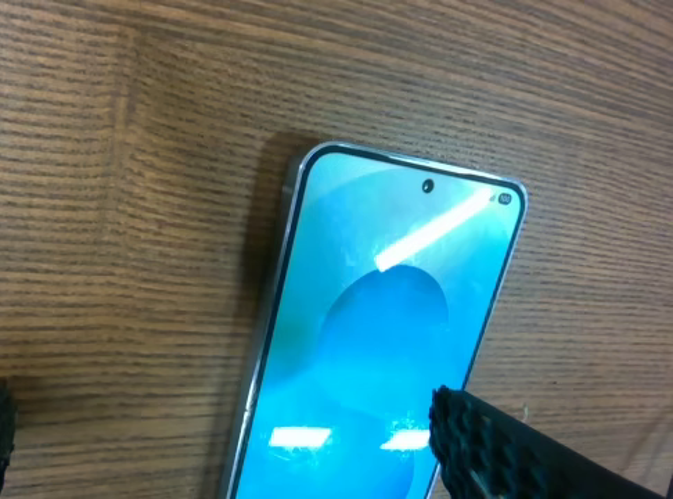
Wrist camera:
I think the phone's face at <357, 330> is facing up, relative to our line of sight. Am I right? nope
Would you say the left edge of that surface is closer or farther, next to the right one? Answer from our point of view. closer
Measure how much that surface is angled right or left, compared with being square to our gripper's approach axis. 17 deg right
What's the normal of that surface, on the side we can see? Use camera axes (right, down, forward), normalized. [0.49, 0.27, -0.83]
